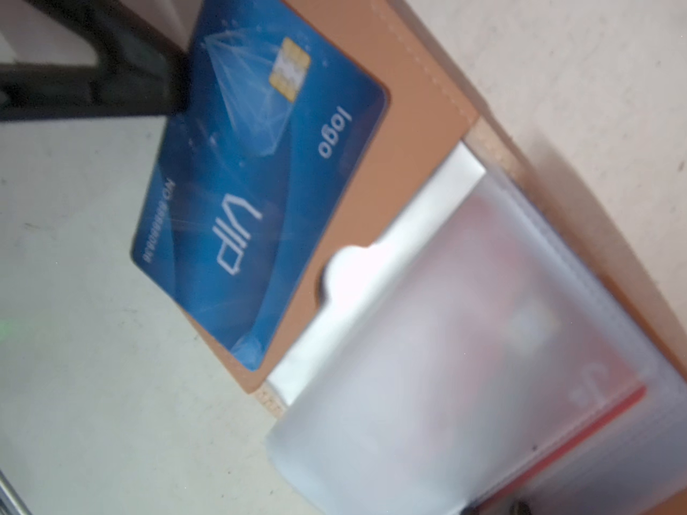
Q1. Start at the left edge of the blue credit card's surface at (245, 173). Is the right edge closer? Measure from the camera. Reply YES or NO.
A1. YES

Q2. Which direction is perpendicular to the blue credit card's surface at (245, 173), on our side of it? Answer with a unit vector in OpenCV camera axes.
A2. x=-0.58, y=0.08, z=-0.81

